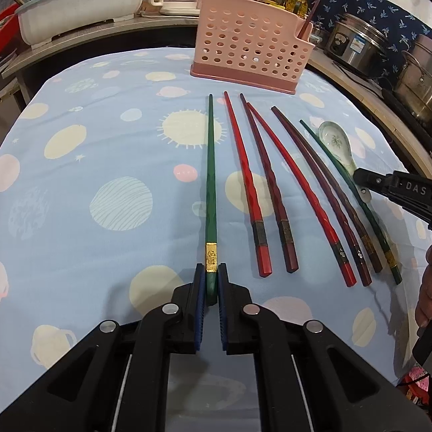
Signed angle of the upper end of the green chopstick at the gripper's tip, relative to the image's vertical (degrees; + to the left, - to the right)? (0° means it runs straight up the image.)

0

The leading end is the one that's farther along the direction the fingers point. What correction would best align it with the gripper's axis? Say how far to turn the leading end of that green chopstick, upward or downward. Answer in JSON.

{"turn": "down", "degrees": 45}

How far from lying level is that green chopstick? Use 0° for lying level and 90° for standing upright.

1 degree

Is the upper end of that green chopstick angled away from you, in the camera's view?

Yep

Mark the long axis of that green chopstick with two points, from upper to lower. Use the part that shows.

column 210, row 94 and column 211, row 305

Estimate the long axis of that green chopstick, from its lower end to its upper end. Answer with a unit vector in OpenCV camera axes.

(-0.01, -0.87, 0.50)

